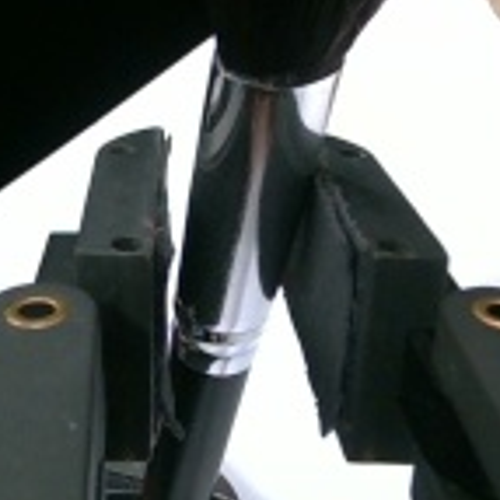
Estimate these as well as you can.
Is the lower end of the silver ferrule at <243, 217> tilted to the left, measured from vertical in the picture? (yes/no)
yes
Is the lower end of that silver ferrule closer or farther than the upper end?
farther
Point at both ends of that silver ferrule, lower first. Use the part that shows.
<210, 373> and <275, 63>
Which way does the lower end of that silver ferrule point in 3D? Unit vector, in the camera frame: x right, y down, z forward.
[-0.18, 0.82, 0.54]
